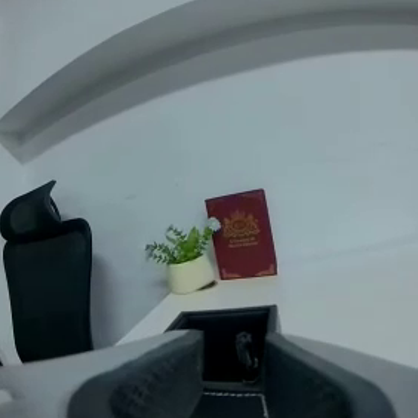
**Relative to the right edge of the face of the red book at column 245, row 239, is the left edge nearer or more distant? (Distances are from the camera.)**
More distant.

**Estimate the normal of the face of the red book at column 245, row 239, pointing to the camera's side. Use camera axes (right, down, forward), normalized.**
x=-0.37, y=0.07, z=-0.93

